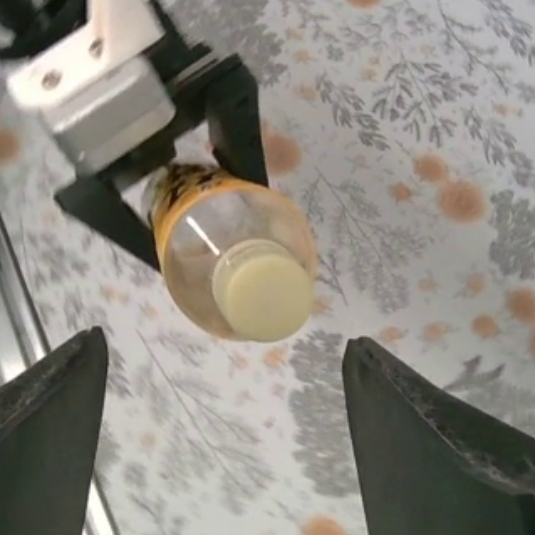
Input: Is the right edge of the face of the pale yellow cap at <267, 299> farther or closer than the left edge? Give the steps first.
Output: Normal (right, down, forward): x=0.22, y=0.18, z=-0.96
Result: farther
